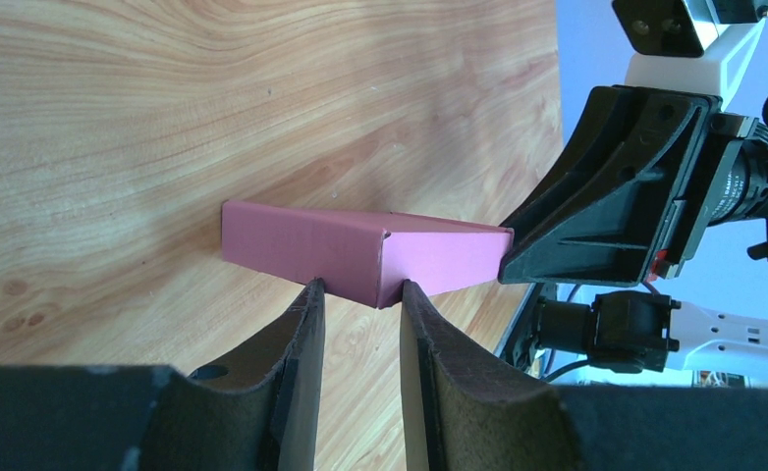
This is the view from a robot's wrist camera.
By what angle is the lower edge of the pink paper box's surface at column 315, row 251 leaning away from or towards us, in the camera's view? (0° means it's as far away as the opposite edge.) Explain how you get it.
Normal (right, down, forward): x=-0.53, y=0.07, z=-0.85
Result: 8° away
